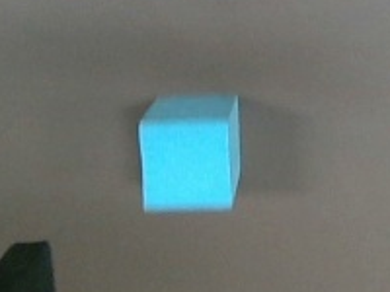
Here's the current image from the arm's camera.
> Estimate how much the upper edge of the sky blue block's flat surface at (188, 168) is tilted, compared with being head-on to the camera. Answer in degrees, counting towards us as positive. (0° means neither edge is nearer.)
19
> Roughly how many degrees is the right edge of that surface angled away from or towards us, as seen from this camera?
12° towards.
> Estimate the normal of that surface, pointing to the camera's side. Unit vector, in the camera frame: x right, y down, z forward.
(-0.18, 0.29, -0.94)
